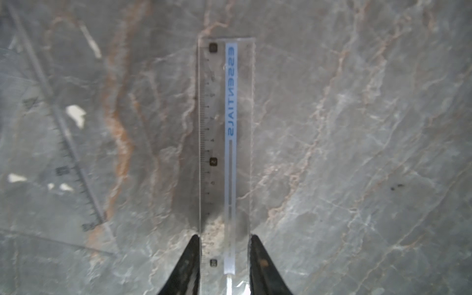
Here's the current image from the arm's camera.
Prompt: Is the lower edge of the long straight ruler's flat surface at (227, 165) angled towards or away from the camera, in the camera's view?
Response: Away from the camera.

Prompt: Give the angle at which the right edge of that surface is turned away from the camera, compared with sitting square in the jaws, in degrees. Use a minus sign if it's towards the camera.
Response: 4

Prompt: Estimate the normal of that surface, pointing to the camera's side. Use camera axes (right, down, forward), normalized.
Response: [0.11, 0.24, -0.96]

